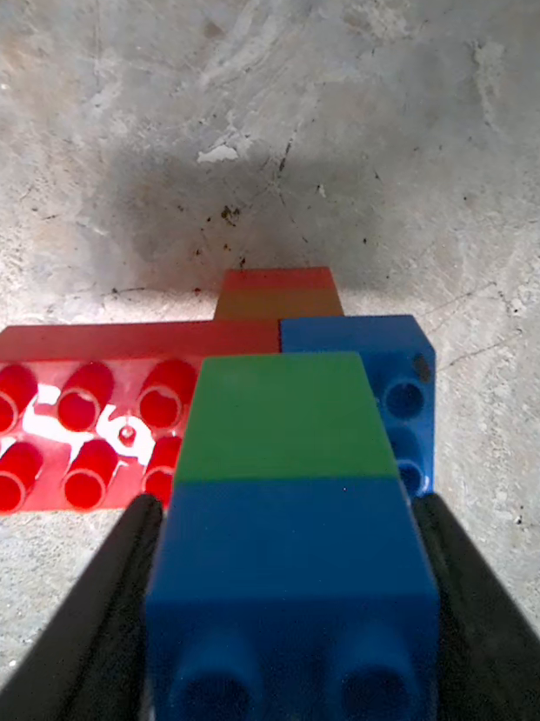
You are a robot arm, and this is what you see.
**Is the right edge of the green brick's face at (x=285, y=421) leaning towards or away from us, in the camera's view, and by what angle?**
Away from us by 1 degree.

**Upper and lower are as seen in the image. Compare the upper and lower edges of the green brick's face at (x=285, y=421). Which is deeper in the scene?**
The upper edge.

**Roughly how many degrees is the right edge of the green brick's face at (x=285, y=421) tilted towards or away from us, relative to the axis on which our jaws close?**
0 degrees.

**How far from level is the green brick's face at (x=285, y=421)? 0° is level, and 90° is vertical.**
86 degrees.

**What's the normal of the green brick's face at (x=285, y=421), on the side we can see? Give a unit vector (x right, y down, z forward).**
[0.00, -0.88, -0.47]

